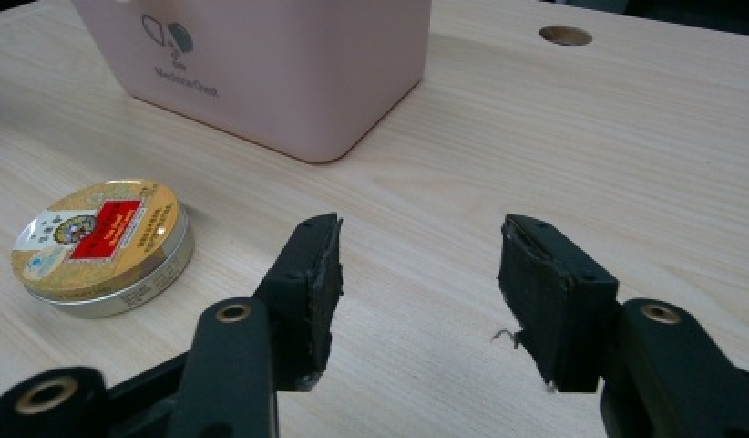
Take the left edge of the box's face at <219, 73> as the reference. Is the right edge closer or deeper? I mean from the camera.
closer
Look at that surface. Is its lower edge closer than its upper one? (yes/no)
no
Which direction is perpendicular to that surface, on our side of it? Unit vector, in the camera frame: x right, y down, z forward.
x=-0.50, y=0.66, z=-0.56
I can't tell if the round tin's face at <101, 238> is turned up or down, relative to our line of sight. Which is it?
up
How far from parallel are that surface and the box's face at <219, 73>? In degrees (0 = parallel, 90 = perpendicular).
89°
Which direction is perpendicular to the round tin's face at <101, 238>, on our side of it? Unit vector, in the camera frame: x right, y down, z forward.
x=-0.03, y=-0.68, z=-0.73
